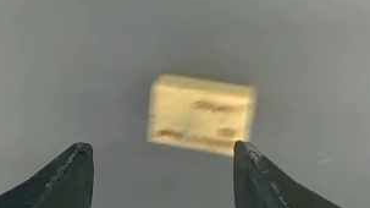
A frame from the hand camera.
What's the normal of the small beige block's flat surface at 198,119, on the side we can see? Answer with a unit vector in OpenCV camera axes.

[-0.20, 0.37, -0.91]

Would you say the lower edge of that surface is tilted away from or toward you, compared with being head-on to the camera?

Away.

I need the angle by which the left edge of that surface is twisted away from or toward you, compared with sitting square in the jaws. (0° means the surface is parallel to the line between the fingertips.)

Away by 13 degrees.

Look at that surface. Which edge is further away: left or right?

Left.

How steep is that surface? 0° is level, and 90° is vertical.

2 degrees.

